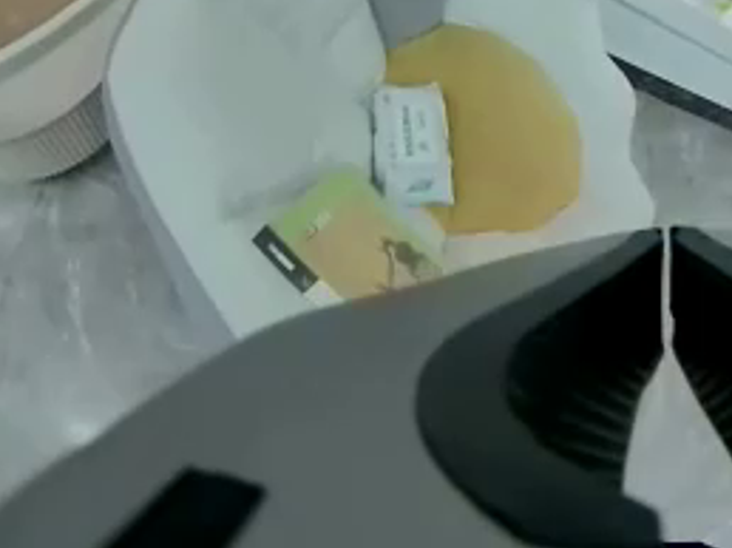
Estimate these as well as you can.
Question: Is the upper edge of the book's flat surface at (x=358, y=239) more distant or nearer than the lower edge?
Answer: More distant

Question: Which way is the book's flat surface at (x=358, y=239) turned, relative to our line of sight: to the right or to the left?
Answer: Right

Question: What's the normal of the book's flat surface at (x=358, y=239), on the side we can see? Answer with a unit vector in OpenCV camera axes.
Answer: x=0.56, y=-0.46, z=-0.69

